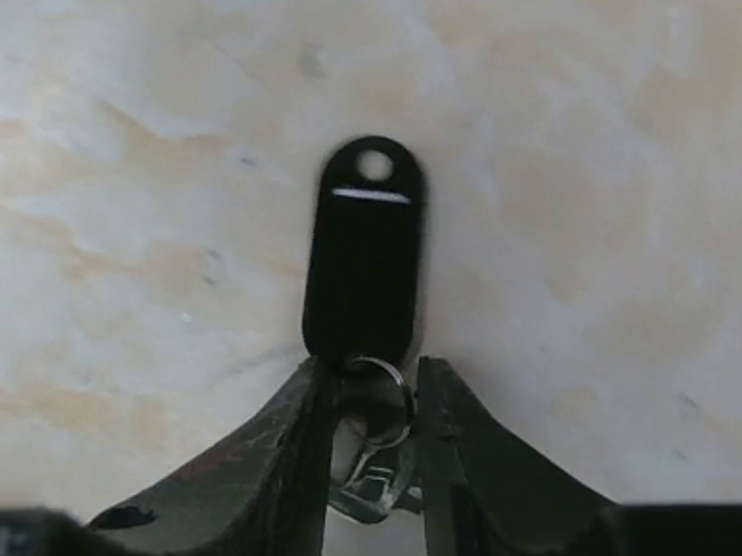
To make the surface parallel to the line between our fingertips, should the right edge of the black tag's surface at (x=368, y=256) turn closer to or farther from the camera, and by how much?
turn it farther from the camera by 2°
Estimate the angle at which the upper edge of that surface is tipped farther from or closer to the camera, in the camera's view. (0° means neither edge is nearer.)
farther from the camera by 4°
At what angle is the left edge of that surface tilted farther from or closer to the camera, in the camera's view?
farther from the camera by 3°
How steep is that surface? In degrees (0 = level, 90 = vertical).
3°
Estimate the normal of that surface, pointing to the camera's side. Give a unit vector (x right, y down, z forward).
[-0.06, -0.03, -1.00]
